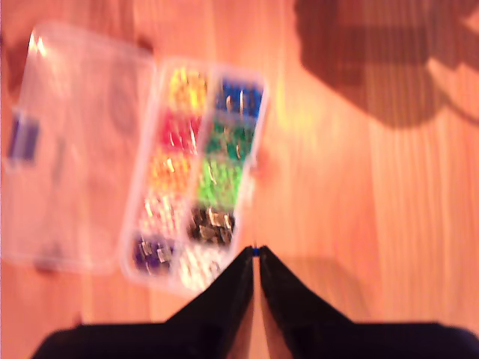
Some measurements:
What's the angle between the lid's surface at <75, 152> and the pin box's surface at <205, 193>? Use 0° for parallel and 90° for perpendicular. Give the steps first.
Normal (right, down, forward): [-0.17, -0.02, -0.99]
Other normal: [-0.25, -0.04, -0.97]
Result: 5°
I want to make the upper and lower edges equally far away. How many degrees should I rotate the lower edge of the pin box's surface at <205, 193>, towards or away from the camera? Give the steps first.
Normal (right, down, forward): [-0.25, -0.04, -0.97]
Result: 0°
